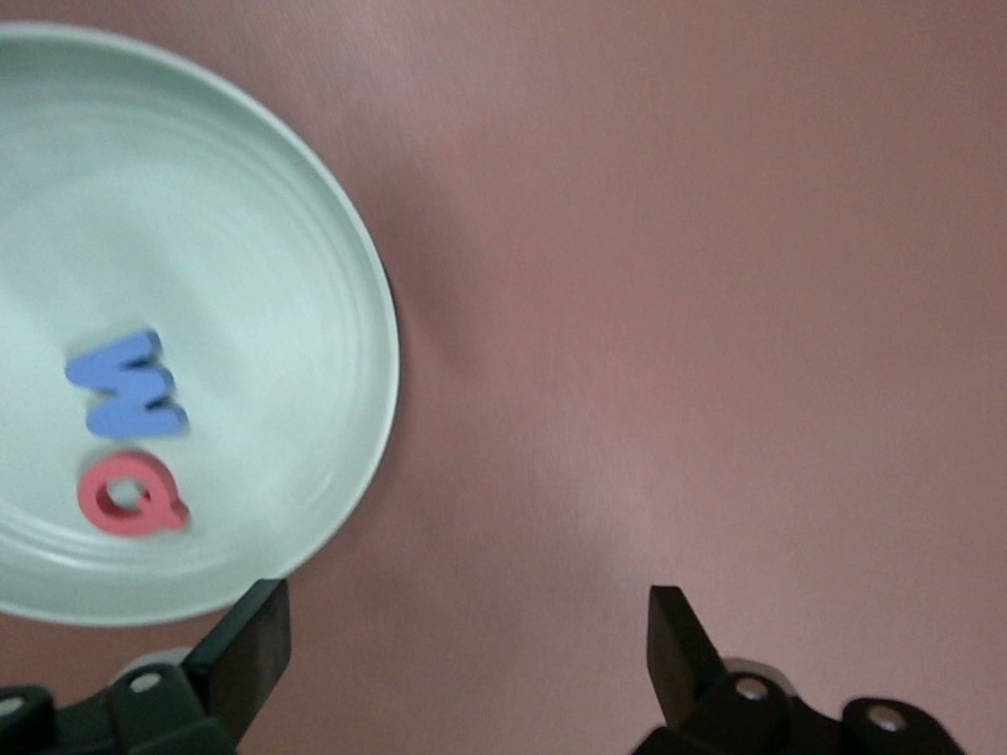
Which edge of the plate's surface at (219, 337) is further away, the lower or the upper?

lower

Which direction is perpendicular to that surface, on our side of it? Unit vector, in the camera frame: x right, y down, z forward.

x=0.14, y=0.20, z=-0.97

